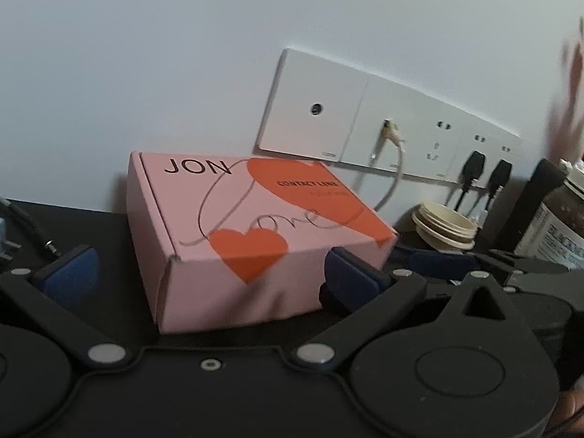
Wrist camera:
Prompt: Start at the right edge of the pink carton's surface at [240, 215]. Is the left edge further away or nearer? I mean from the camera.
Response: nearer

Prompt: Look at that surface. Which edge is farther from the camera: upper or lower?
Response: the upper edge

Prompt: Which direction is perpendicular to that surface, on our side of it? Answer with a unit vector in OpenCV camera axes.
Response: x=0.33, y=-0.79, z=-0.51

